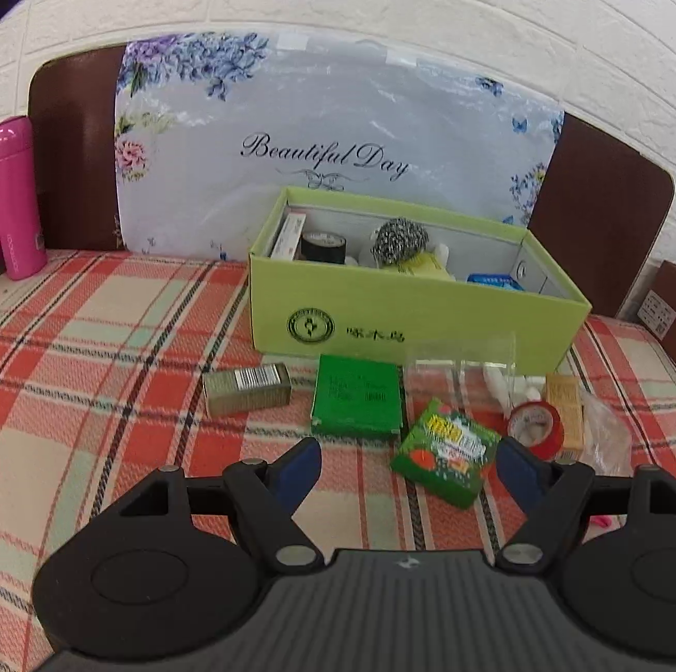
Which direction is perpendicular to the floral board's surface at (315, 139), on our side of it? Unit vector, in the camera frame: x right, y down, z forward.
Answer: (-0.01, 0.61, -0.79)
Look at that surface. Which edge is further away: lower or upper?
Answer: lower
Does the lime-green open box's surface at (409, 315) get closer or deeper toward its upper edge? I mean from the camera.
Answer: closer
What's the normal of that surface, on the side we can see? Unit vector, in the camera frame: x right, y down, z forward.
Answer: (-0.02, 0.65, -0.76)
